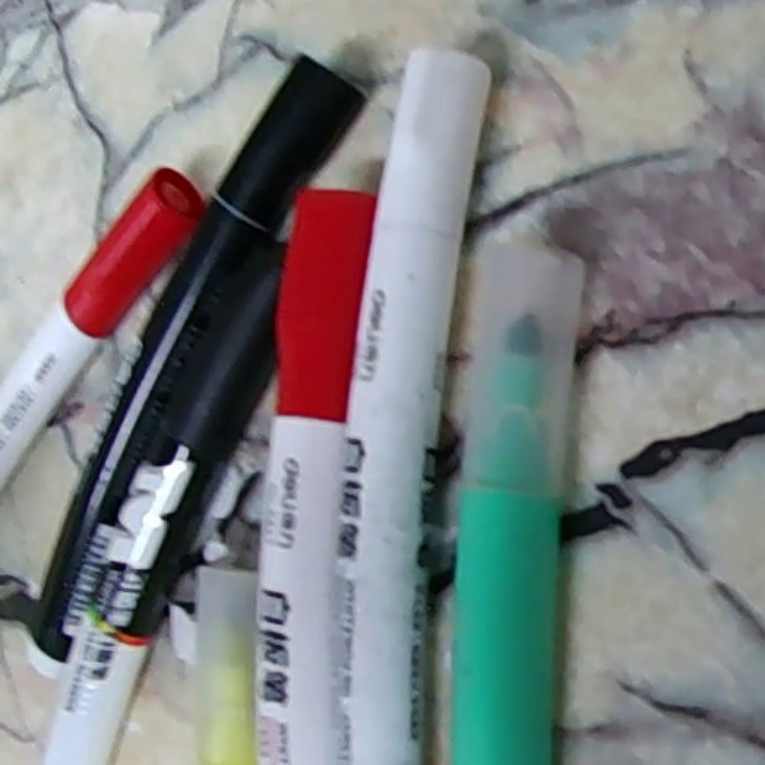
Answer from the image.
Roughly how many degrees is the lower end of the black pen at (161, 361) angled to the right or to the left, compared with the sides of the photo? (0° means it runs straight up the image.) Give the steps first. Ends: lower (41, 668); upper (333, 71)
Result: left by 26°
